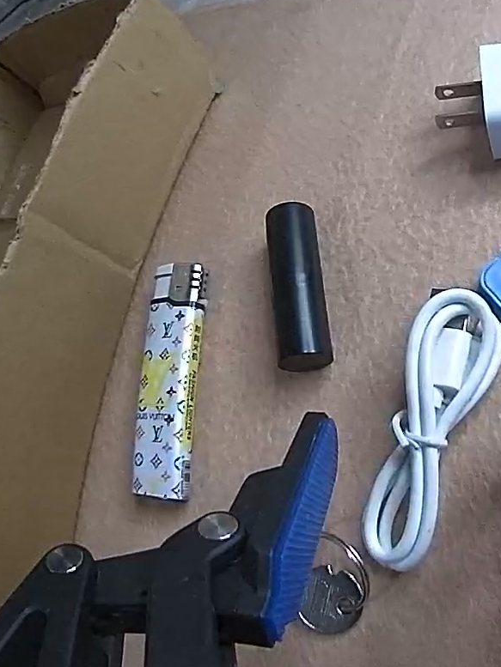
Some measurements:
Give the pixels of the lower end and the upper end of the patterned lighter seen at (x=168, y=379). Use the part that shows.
(x=162, y=499) and (x=182, y=260)
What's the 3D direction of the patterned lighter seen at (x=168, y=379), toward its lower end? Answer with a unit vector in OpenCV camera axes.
x=-0.07, y=0.96, z=-0.28
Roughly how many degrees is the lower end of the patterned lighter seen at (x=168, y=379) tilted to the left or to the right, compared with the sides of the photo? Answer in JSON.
{"direction": "left", "degrees": 5}
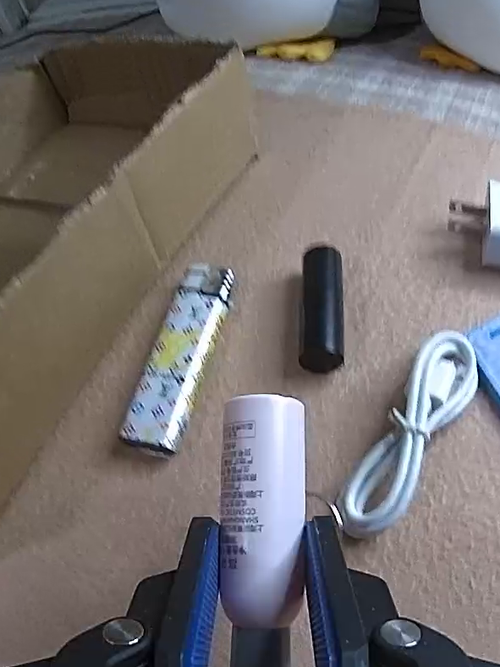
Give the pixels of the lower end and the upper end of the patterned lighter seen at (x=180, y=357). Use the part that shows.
(x=147, y=452) and (x=216, y=263)
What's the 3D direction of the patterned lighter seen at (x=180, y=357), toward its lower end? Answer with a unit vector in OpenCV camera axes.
x=-0.25, y=0.82, z=-0.51
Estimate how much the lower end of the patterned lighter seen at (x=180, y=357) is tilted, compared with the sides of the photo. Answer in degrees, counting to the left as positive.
20
